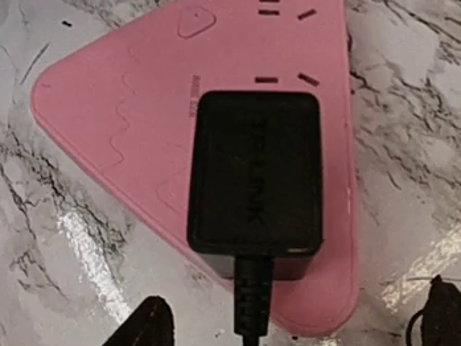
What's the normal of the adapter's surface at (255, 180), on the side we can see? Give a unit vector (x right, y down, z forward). x=-0.11, y=-0.34, z=-0.93
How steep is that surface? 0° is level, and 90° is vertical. 9 deg
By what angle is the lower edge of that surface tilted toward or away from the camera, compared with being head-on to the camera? toward by 19 deg
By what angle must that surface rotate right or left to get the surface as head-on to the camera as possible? turn it right by 4 deg
